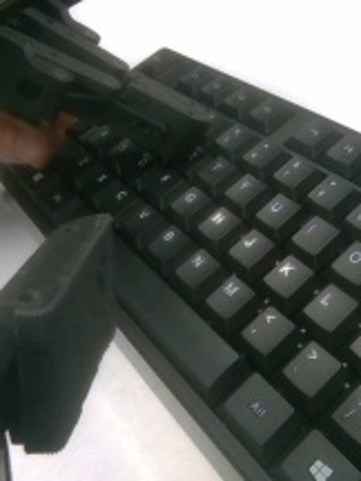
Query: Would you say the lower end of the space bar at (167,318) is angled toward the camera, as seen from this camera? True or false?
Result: True.
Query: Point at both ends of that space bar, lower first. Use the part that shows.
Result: (230,387) and (107,251)
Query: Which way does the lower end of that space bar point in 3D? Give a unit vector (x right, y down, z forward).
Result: [0.56, 0.50, -0.66]
